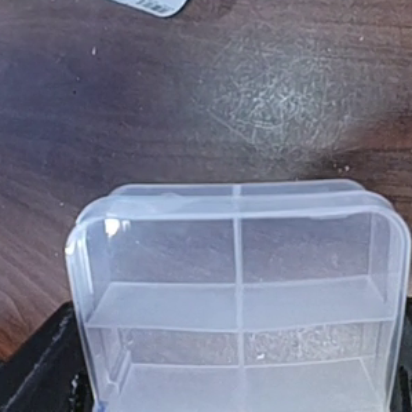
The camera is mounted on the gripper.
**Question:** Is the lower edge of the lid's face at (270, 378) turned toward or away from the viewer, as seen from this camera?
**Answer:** away from the viewer

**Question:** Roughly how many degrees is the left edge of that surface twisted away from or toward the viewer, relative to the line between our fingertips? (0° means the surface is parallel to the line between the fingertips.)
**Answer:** toward the viewer by 1°

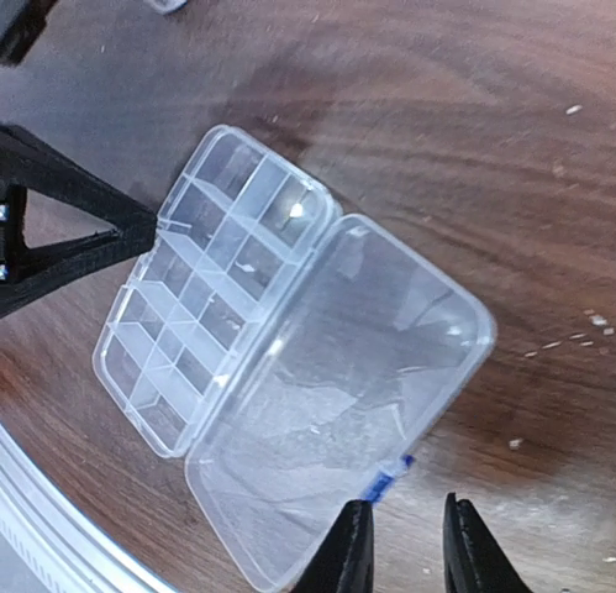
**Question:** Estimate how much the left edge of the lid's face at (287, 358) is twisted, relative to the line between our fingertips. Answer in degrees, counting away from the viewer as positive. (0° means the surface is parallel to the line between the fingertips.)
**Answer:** 10

